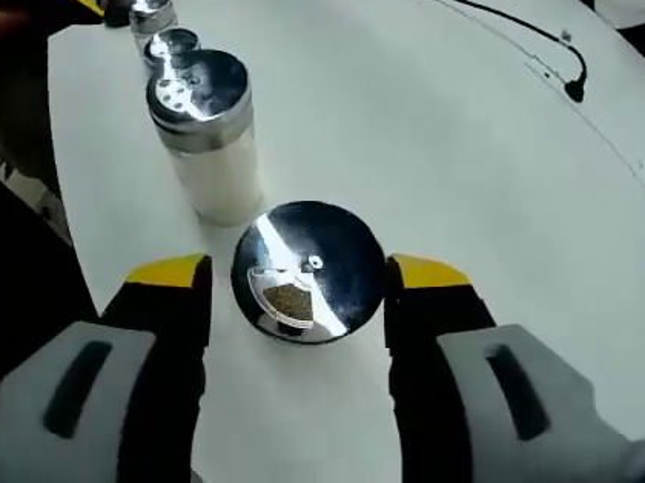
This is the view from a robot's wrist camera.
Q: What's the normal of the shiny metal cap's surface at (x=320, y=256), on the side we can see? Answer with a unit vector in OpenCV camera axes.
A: x=0.15, y=-0.52, z=-0.84
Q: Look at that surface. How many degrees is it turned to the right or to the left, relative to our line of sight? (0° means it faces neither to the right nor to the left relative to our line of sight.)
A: 10° right
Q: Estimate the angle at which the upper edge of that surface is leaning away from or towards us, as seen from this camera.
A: 29° away
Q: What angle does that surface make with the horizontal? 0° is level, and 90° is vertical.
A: 14°
